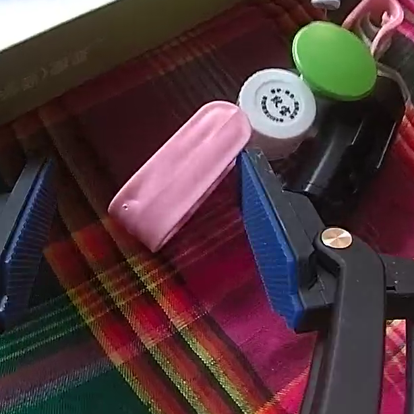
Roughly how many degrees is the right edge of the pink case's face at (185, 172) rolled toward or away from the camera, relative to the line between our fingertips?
Away from the camera by 3°.
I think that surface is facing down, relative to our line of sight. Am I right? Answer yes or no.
No.
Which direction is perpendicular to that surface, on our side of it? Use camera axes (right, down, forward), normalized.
(0.19, -0.29, -0.94)
